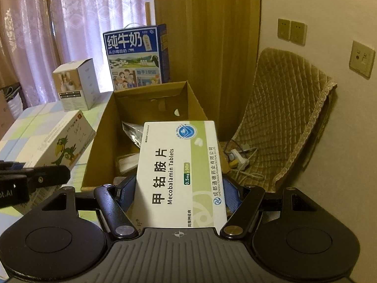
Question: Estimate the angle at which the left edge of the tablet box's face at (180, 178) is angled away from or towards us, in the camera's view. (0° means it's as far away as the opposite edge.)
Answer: 3° away from us

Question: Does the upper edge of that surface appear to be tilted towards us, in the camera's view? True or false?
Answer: False

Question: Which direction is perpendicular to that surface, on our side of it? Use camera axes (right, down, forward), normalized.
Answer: (-0.01, -0.60, -0.80)

